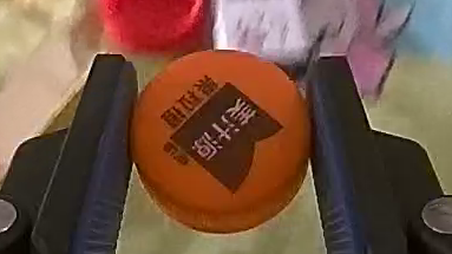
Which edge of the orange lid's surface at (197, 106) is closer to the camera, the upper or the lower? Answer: Lower.
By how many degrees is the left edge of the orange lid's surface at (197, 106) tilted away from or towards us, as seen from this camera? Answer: 2° away.
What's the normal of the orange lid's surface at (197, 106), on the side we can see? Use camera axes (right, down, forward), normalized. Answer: x=0.00, y=-0.43, z=-0.90
